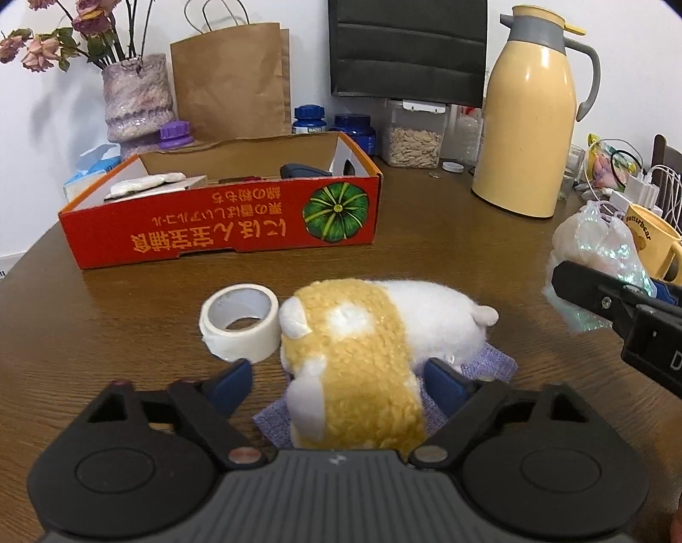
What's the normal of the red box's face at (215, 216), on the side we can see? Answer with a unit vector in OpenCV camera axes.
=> (0.15, 0.61, -0.78)
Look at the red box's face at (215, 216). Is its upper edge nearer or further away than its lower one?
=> nearer
